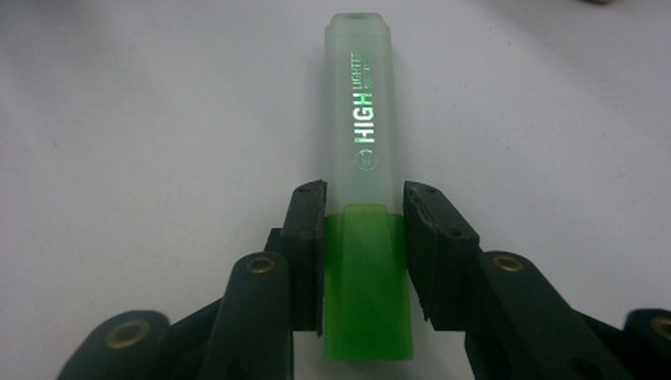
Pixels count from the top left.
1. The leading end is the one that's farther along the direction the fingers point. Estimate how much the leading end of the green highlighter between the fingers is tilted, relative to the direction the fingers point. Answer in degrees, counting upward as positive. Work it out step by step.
Ends: upper (356, 13); lower (368, 359)
Axis, lower to upper (right, down, forward): x=0.00, y=-0.93, z=0.36
Fingers: x=-0.01, y=-0.31, z=0.95
Result: 51
